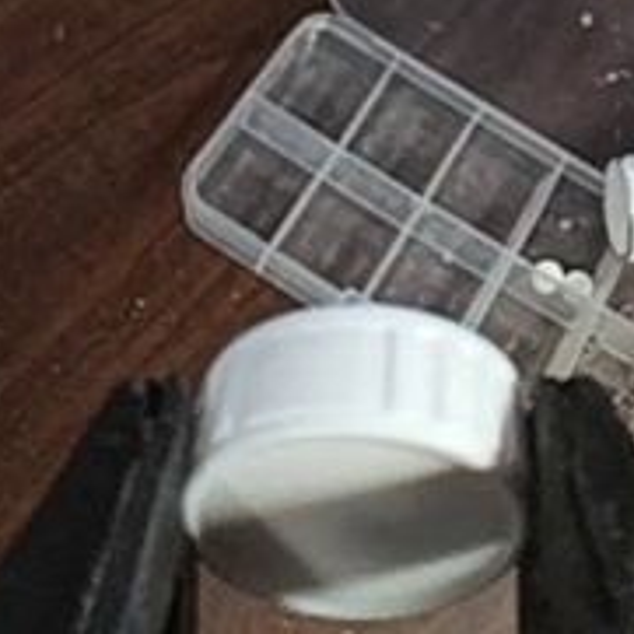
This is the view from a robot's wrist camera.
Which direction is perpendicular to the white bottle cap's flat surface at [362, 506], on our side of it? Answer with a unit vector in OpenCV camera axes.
(-0.06, 0.69, -0.72)
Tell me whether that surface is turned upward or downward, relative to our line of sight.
Down.
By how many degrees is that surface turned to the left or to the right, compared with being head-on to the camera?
3 degrees left.
